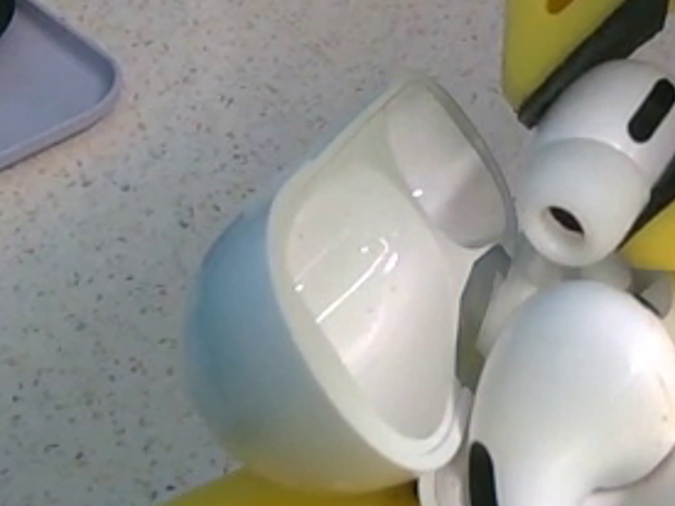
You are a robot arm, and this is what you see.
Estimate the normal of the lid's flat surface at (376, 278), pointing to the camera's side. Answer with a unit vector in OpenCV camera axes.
x=0.74, y=-0.46, z=-0.49
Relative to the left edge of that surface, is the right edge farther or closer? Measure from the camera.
farther
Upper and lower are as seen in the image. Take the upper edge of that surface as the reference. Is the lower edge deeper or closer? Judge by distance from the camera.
closer
